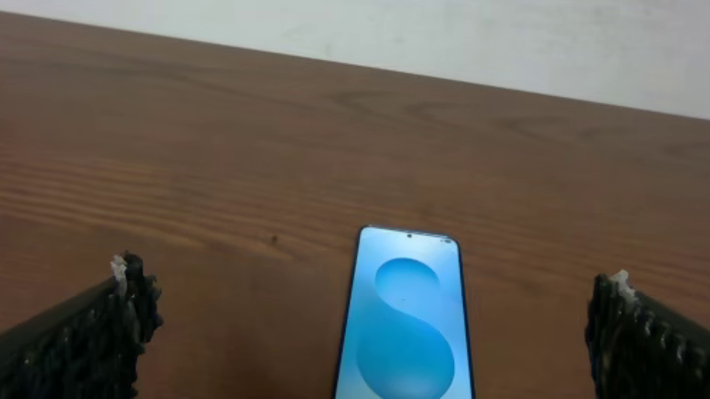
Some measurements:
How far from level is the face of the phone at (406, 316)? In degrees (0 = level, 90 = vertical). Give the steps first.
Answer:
Normal (right, down, forward): x=0.11, y=-0.76, z=-0.64
Up: x=0.12, y=-0.76, z=-0.63
Result: 1 deg
